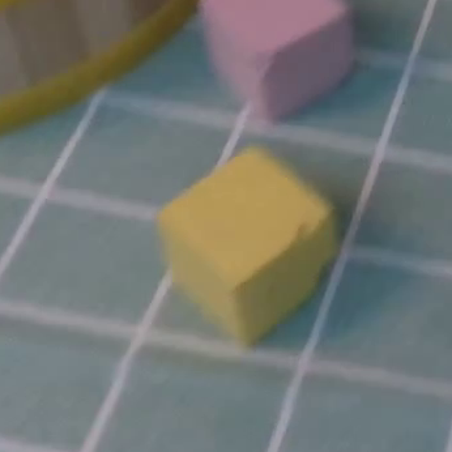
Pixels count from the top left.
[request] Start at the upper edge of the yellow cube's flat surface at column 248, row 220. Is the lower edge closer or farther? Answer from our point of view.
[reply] Closer.
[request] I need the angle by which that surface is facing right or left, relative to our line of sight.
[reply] 7 degrees left.
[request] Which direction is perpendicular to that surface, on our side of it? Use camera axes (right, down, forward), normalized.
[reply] (-0.11, -0.54, -0.83)
